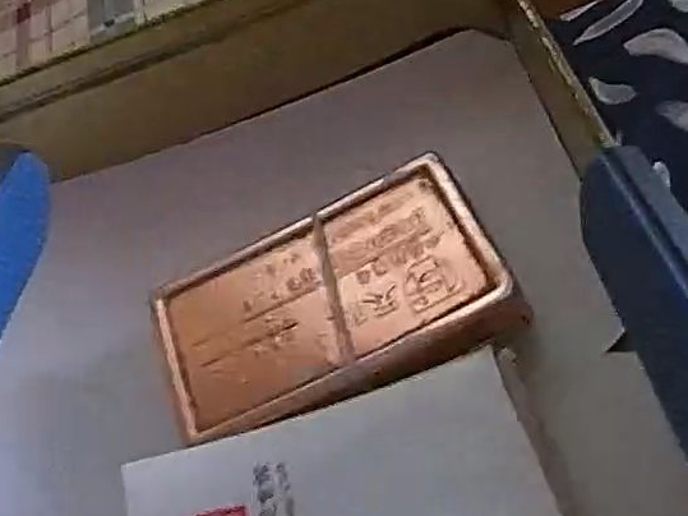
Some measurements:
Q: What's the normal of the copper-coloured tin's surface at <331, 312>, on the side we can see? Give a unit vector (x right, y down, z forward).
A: [-0.36, -0.46, -0.81]
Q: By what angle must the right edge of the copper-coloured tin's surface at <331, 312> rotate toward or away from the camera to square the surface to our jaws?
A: turn it away from the camera by 23 deg
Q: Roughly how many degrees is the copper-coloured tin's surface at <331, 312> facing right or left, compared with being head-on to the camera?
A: left by 24 deg
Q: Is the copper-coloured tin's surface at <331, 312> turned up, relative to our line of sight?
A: yes
